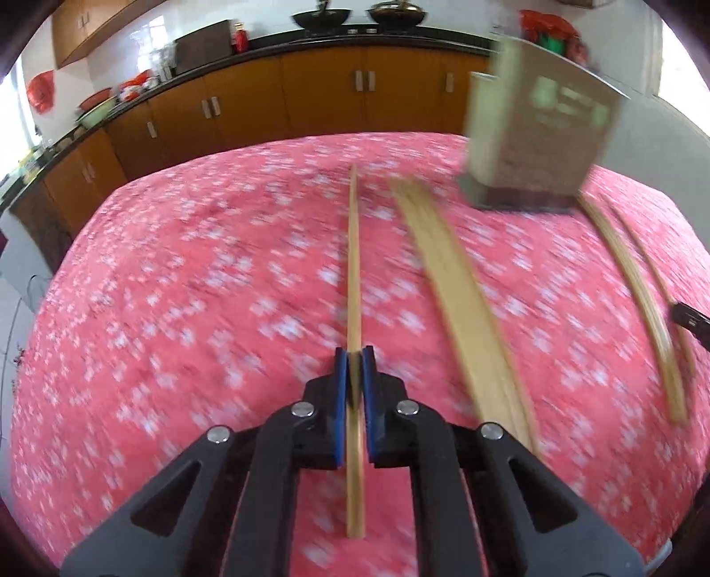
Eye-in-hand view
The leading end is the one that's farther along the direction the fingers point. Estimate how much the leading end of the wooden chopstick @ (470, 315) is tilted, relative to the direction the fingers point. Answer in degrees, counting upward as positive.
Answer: 37
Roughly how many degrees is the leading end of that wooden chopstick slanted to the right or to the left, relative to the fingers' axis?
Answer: 11° left.
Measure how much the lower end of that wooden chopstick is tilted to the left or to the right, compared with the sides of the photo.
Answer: 23° right.
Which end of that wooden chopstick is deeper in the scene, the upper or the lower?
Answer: Upper.
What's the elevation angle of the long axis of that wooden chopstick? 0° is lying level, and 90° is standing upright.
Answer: 0°.
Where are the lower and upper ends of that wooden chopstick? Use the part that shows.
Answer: (519, 462) and (399, 176)
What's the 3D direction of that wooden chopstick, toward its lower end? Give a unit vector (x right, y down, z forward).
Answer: [0.16, 0.78, -0.60]
